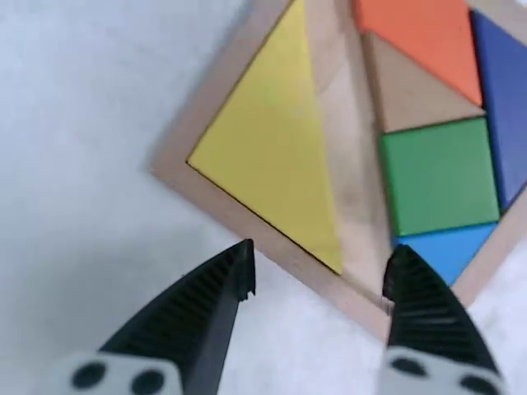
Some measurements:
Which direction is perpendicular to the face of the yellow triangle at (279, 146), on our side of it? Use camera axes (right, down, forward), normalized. (-0.03, 0.07, -1.00)
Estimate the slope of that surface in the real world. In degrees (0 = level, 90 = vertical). 1 degree.
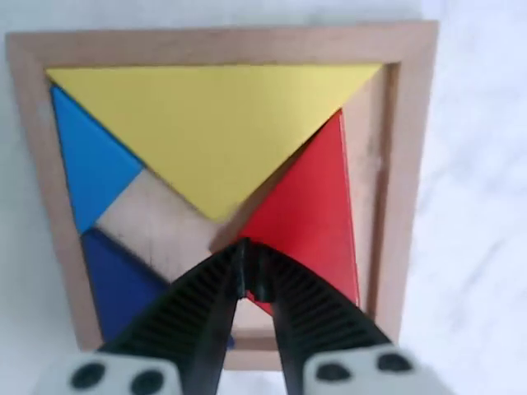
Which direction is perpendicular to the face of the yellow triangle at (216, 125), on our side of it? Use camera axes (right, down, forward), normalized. (-0.09, 0.36, -0.93)
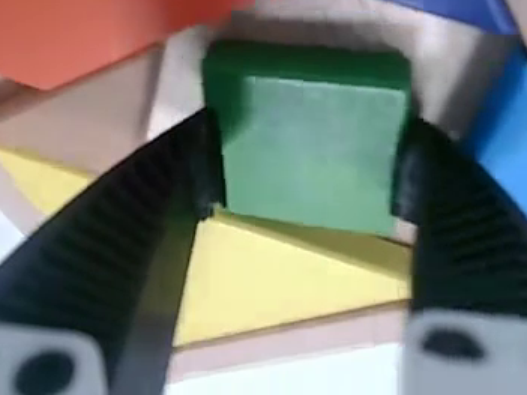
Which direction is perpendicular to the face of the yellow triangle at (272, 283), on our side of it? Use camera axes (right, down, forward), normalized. (-0.22, 0.75, -0.62)
